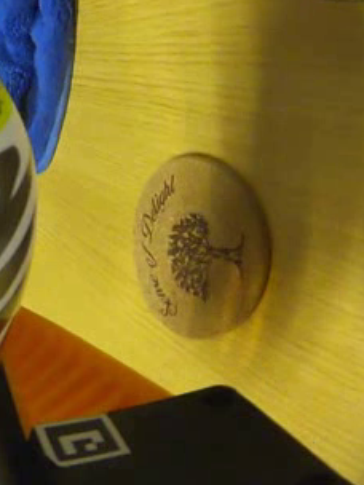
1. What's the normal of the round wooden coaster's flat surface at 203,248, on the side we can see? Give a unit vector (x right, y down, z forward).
[-0.78, 0.19, -0.60]
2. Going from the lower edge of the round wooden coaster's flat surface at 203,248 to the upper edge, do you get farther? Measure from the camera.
No
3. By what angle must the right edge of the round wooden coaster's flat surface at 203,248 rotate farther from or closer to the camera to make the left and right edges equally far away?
Turn it farther from the camera by 50 degrees
